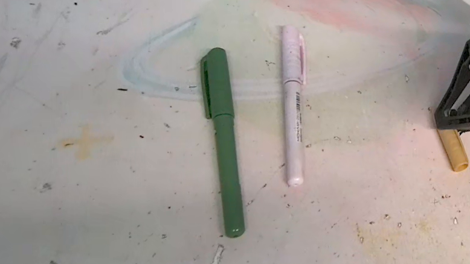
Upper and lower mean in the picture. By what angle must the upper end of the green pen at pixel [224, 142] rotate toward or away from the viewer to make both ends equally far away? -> Turn it toward the viewer by 33 deg
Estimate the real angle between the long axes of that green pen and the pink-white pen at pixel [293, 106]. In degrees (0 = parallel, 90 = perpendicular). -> 10 deg
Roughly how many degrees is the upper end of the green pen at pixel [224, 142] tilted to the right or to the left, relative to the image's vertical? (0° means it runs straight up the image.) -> Left by 8 deg
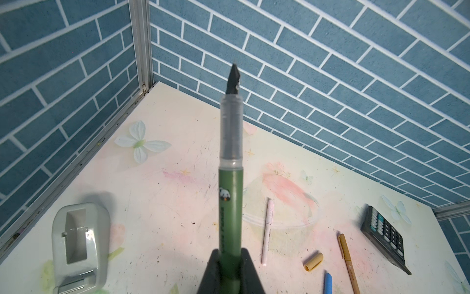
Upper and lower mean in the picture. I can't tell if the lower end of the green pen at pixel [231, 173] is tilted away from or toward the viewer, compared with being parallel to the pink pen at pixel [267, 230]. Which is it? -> Away
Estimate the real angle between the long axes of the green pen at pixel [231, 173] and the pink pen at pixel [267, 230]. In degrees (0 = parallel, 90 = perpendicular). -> 44 deg
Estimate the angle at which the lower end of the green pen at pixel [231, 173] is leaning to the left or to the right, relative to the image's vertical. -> Left by 1 deg
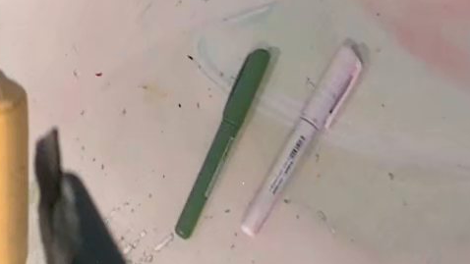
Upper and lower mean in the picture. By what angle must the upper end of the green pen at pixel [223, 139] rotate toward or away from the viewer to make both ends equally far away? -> Turn it toward the viewer by 11 deg
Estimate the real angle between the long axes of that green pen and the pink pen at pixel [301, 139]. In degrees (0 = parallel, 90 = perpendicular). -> 9 deg
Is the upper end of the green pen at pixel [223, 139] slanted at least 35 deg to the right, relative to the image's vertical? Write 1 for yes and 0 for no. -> 0
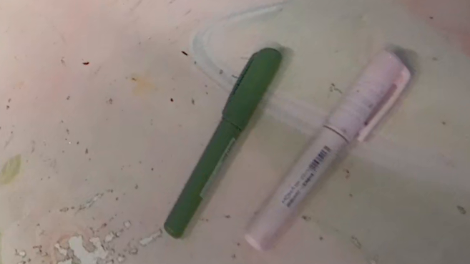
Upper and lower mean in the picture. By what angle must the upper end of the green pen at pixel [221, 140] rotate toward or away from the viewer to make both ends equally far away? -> Turn it toward the viewer by 12 deg
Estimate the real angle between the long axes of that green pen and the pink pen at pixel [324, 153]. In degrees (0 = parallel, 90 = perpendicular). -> 9 deg
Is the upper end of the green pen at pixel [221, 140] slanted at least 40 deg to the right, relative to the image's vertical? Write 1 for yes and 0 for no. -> 0
